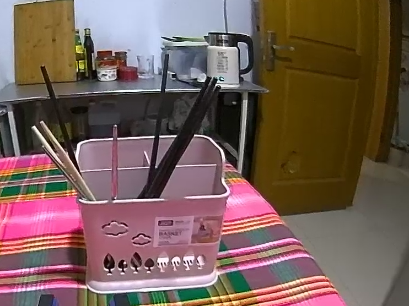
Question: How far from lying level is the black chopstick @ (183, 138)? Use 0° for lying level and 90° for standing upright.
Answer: 64 deg

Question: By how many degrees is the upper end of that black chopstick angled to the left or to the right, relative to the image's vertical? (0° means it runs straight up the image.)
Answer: 29 deg right

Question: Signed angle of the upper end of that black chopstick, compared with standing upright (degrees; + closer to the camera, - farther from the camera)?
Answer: 3

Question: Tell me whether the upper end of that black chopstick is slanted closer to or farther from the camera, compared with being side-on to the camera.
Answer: Closer

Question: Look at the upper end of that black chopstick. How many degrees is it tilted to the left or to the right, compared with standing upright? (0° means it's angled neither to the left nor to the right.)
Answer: 26 deg right

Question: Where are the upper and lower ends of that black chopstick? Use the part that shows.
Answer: (215, 78) and (149, 199)

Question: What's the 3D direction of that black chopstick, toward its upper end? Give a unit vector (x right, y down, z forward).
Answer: x=0.50, y=-0.80, z=-0.34

